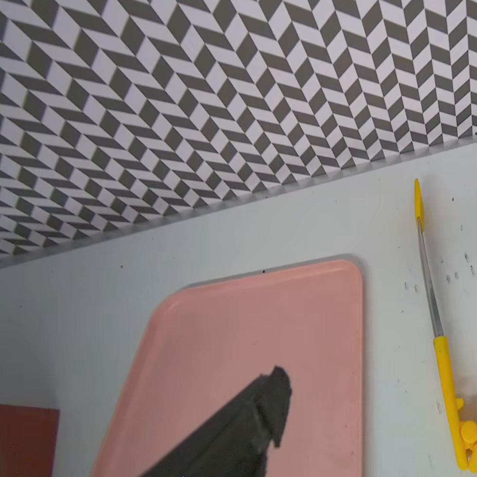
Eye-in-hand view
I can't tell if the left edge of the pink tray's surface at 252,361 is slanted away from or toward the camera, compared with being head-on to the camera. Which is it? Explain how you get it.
Normal (right, down, forward): x=-0.52, y=-0.53, z=-0.67
Result: Away.
